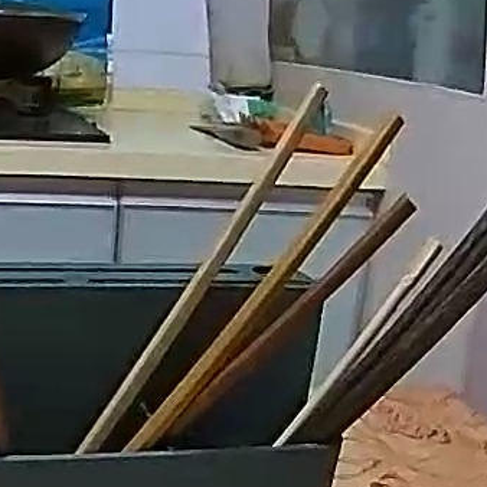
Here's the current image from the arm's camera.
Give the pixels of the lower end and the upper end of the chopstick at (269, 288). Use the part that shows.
(131, 456) and (396, 114)
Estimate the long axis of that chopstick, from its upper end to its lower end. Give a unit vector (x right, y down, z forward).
(-0.62, 0.78, 0.01)
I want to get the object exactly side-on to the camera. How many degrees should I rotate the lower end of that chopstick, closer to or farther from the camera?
Turn it 2 degrees closer to the camera.
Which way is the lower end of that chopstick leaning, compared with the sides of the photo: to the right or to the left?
Left.
